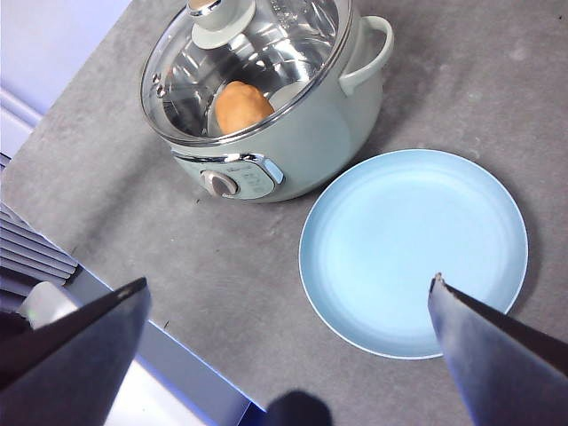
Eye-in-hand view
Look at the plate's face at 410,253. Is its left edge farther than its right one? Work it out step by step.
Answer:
Normal (right, down, forward): [-0.42, -0.42, -0.80]
Result: Yes.
